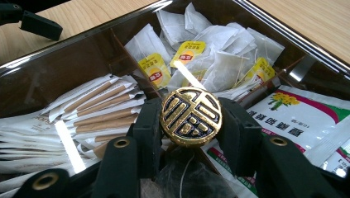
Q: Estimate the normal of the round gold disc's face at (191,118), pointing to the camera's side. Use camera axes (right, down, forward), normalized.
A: x=-0.08, y=-0.49, z=-0.87
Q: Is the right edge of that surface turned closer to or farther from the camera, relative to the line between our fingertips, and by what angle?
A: closer to the camera by 5°
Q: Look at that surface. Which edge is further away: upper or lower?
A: the upper edge
